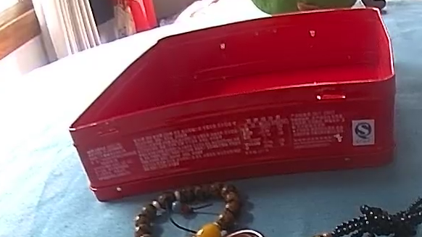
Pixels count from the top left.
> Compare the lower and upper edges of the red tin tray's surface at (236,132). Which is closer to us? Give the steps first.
Normal (right, down, forward): x=-0.23, y=0.43, z=-0.87
Result: upper
